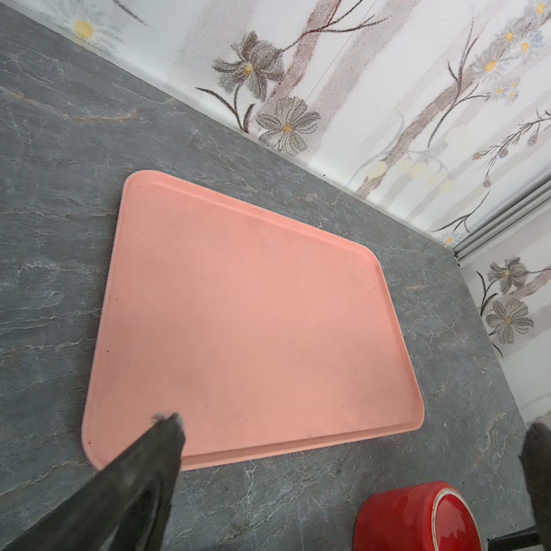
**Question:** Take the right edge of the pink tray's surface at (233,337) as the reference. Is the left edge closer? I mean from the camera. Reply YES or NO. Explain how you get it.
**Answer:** Normal (right, down, forward): x=0.53, y=-0.48, z=-0.70
Result: YES

